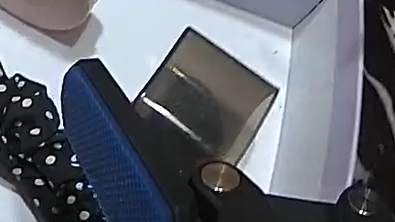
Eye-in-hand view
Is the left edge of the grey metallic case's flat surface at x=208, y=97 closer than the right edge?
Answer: yep
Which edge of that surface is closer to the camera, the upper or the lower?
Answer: lower
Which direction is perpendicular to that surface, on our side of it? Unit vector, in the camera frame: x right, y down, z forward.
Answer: (0.39, -0.26, -0.89)
